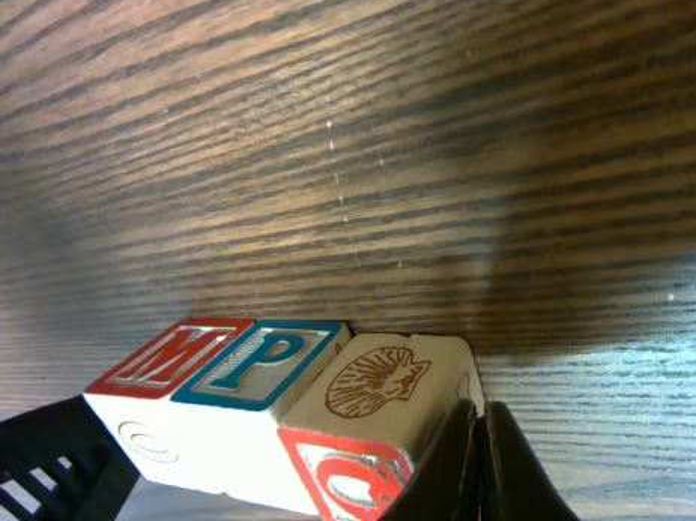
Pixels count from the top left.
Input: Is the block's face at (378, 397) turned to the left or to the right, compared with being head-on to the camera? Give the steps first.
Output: Normal (right, down, forward): [-0.28, -0.87, -0.40]
Result: Left
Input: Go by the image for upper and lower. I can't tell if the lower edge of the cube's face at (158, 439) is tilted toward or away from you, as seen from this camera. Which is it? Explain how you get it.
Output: Normal (right, down, forward): [-0.50, 0.48, -0.72]
Result: Away
